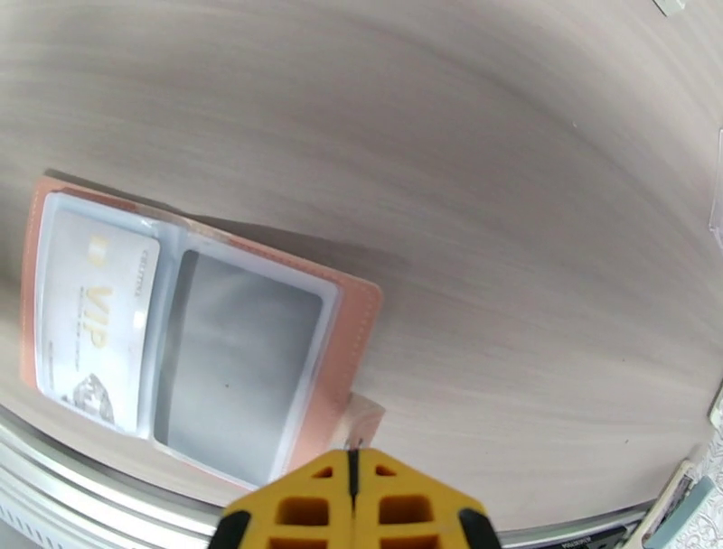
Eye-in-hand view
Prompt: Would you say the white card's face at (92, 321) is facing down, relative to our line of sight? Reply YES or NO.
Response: YES

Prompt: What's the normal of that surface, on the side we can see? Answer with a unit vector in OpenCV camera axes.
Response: (0.16, 0.15, -0.98)

